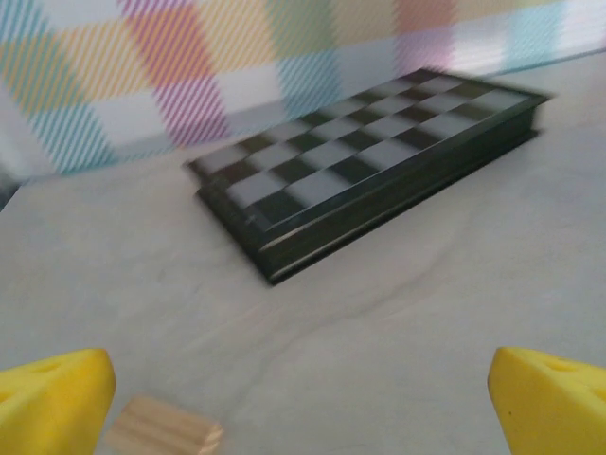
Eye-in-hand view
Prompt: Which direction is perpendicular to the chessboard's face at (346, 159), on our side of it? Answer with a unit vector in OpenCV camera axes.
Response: (-0.14, -0.76, -0.63)

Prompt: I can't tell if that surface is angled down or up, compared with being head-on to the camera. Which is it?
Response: up

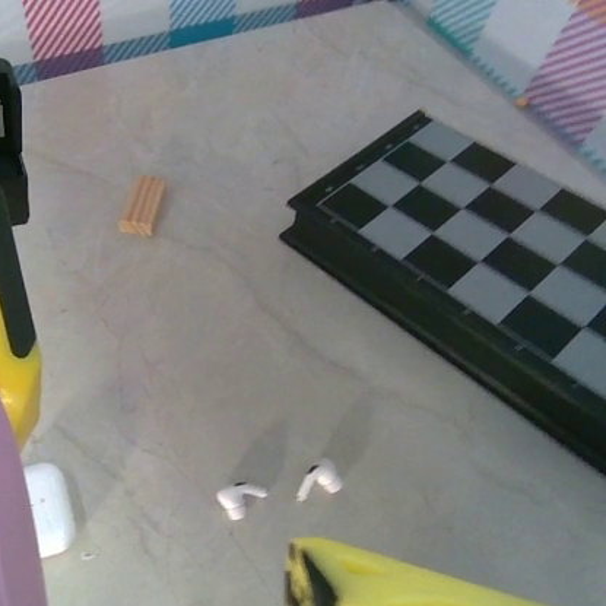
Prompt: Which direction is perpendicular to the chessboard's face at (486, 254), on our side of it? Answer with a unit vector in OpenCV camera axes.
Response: (0.18, -0.60, -0.78)

